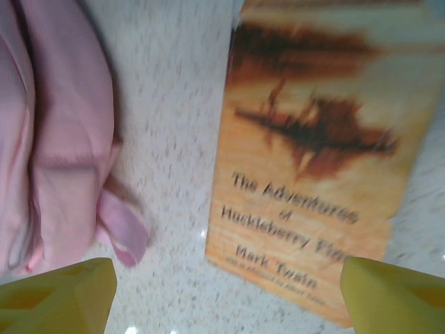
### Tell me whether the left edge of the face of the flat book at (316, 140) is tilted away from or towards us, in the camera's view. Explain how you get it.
Normal (right, down, forward): [-0.54, 0.20, -0.82]
Result: away

